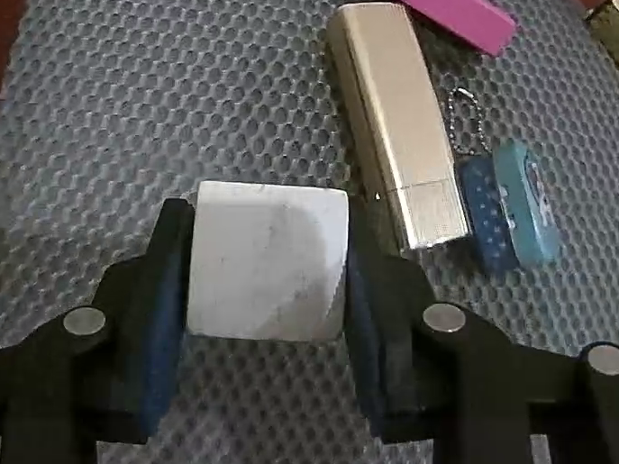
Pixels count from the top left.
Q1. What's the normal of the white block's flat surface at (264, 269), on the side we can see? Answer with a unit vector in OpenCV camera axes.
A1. x=0.12, y=-0.04, z=-0.99

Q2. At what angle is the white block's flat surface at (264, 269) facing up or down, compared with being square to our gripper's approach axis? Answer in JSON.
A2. {"direction": "up", "degrees": 35}

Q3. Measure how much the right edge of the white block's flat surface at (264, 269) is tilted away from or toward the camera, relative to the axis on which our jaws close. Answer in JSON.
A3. {"direction": "away", "degrees": 2}

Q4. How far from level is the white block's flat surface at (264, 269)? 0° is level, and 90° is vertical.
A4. 5 deg

